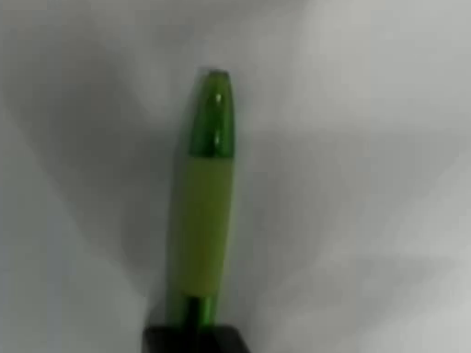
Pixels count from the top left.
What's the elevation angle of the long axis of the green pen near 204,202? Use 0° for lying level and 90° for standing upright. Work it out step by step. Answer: Ends: upper 220,70; lower 189,327
Axis, lower to upper (right, down, forward): [0.11, -0.97, -0.21]
Up: [0.20, 0.25, -0.95]
Result: 2°
